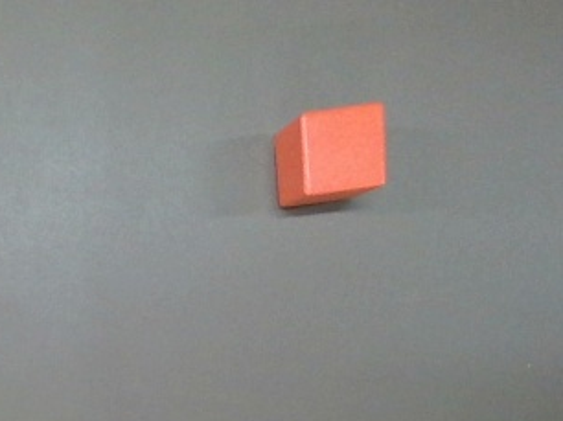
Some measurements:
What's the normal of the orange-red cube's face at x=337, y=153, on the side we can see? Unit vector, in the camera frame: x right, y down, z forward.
x=0.28, y=-0.08, z=-0.96
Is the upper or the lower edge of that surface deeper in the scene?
Upper
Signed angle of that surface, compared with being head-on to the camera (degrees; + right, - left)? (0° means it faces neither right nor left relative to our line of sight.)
20
